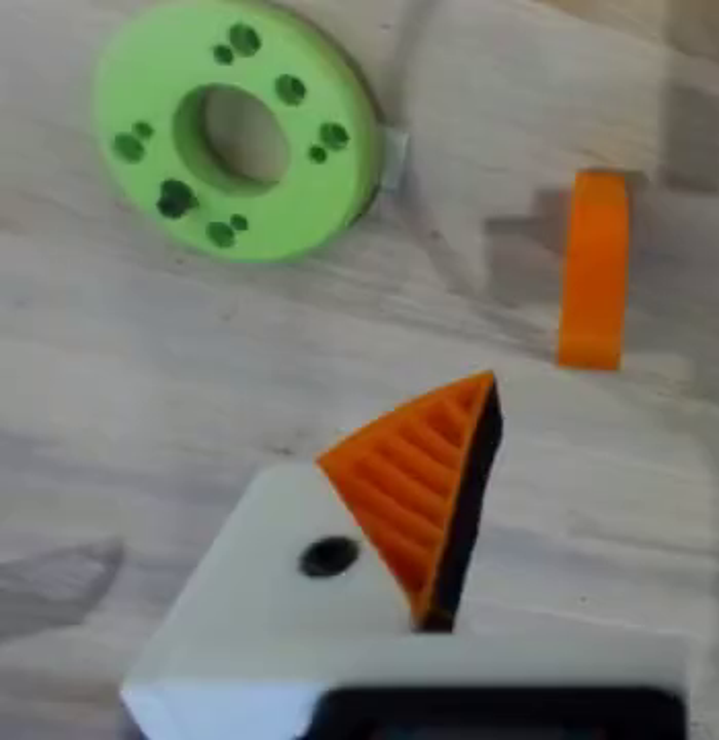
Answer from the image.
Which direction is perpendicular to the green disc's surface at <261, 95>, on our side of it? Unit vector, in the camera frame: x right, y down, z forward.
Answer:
[-0.28, 0.45, -0.85]
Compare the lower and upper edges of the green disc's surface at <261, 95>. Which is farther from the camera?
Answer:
Lower.
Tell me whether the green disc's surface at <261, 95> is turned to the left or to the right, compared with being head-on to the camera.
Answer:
Left.
